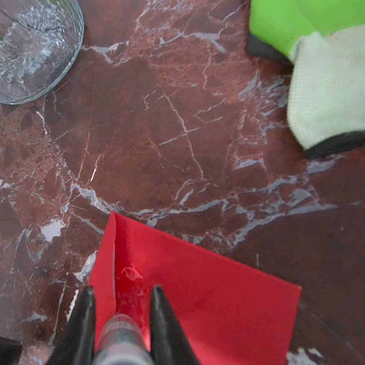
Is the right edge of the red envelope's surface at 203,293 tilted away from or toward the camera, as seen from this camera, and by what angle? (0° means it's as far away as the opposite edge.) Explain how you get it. Normal (right, down, forward): (-0.06, -0.24, -0.97)
Result: 0 deg.
